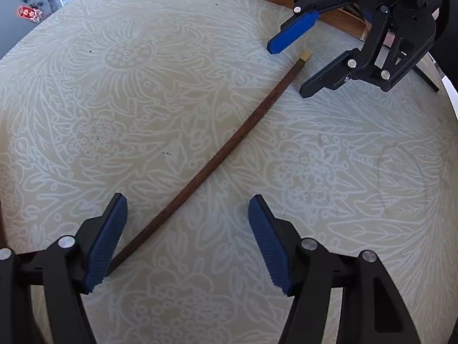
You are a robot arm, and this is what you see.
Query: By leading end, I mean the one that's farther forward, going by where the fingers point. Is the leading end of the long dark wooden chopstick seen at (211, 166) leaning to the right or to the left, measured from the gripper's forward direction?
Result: Right
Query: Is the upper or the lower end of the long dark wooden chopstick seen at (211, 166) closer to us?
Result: The lower end
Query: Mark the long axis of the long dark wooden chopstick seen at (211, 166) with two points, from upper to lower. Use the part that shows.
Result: (309, 53) and (104, 272)
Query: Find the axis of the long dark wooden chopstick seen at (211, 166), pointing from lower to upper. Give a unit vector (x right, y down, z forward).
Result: (0.61, -0.70, 0.38)
